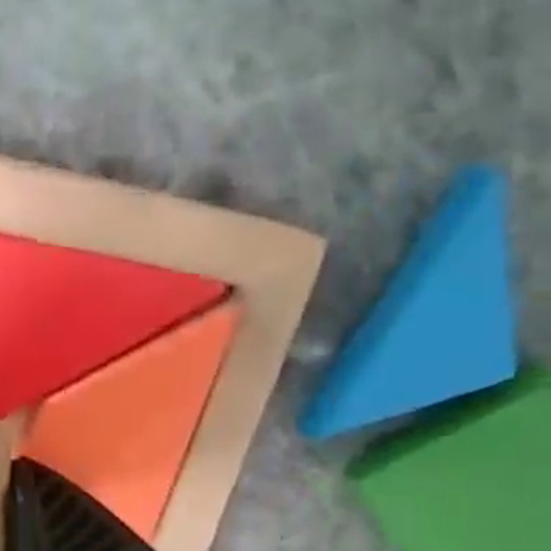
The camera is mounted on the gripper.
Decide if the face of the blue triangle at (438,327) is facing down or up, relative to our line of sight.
Down.
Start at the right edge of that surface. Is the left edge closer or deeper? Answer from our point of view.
Closer.
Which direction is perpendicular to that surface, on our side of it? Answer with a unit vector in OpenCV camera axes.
[0.27, 0.29, -0.92]
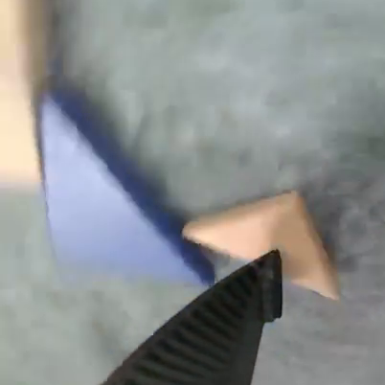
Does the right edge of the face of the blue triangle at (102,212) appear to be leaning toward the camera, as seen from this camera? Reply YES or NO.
YES
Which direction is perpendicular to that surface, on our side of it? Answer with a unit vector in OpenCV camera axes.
[-0.28, 0.49, -0.83]
